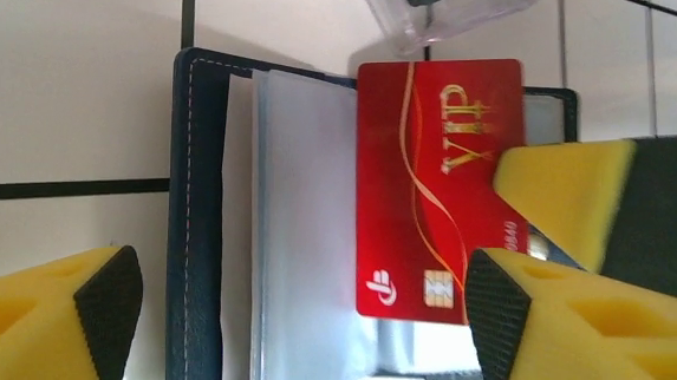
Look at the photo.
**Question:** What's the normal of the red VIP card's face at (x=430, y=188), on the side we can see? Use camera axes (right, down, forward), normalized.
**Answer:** [-0.09, 0.09, -0.99]

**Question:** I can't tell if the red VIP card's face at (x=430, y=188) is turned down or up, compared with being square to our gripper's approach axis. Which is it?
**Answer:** Up.

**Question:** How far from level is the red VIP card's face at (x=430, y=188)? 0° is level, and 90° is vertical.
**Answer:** 41°.

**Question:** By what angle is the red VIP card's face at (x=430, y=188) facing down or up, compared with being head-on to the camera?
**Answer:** 5° down.

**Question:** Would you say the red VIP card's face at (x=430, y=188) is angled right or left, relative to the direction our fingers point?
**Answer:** Left.

